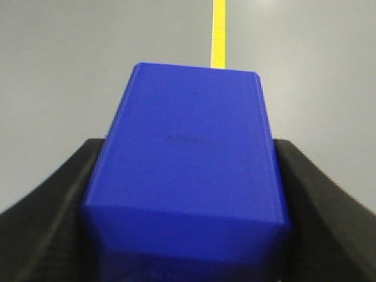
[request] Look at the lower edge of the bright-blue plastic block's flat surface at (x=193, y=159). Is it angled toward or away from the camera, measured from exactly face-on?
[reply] toward
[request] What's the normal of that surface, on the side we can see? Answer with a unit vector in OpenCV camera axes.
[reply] [0.06, -0.81, -0.58]
